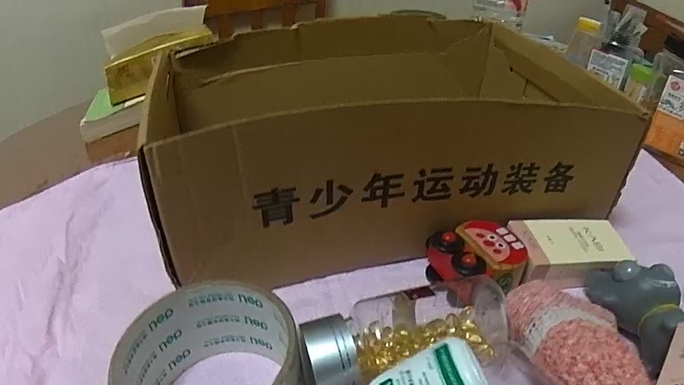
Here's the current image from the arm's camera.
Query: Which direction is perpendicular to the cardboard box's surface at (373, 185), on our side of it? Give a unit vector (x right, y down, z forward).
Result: [0.25, 0.52, -0.82]
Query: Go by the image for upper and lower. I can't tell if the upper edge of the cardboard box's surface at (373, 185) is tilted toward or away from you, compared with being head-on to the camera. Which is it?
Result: Toward.
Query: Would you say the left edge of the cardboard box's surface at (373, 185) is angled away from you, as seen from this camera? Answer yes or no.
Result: No.
